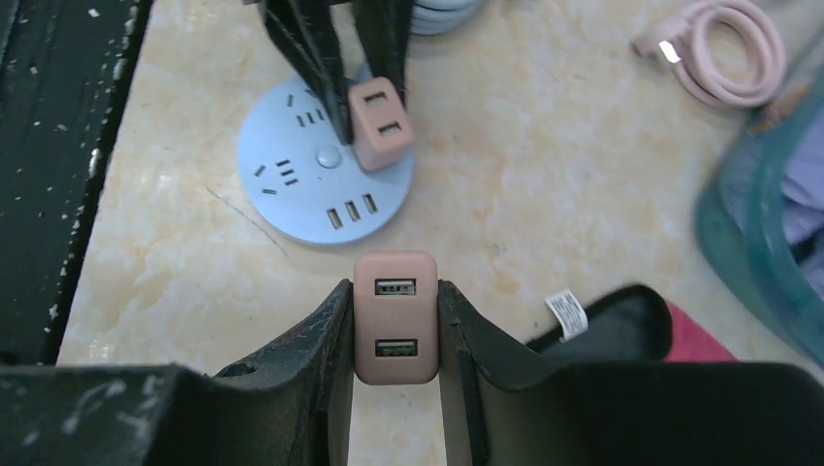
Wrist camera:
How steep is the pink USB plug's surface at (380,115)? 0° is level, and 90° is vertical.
4 degrees
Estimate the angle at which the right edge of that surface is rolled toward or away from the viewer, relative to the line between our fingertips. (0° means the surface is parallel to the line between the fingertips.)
13 degrees away
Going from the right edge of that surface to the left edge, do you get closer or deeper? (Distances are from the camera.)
closer
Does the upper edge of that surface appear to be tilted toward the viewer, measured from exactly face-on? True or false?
false
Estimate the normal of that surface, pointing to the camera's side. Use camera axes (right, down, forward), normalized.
x=0.24, y=-0.12, z=-0.96
